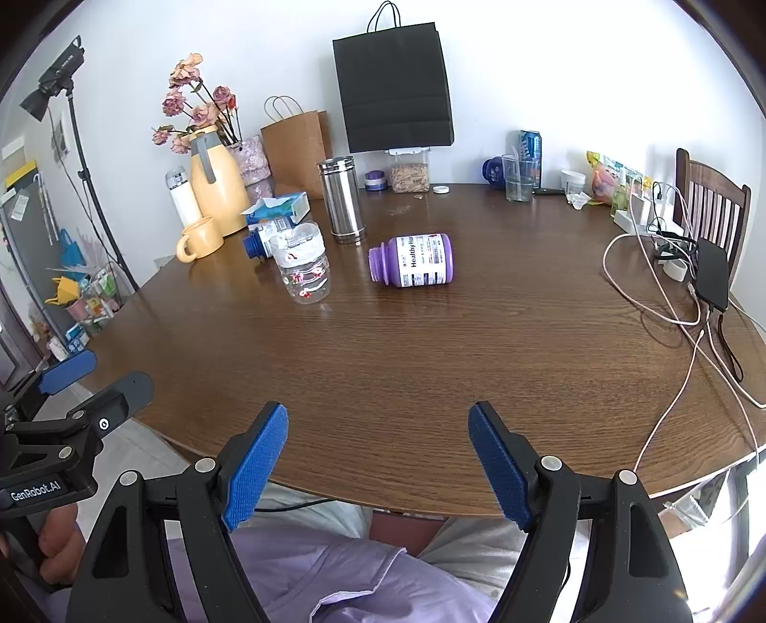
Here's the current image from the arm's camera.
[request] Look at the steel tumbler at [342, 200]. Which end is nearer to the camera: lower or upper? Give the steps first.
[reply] Ends: lower [349, 243]; upper [336, 157]
Axis, upper to lower (right, down, forward): x=0.10, y=0.81, z=0.58
Result: upper
